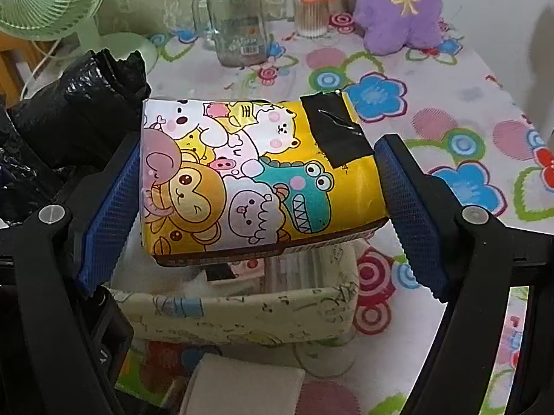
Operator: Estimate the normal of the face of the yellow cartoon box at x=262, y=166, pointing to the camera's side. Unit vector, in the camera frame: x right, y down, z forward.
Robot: x=0.16, y=-0.37, z=-0.92
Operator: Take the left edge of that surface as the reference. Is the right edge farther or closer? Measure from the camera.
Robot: farther
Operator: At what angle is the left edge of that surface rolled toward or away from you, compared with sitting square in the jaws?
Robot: 7° toward
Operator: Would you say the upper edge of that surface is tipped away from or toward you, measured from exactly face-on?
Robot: away
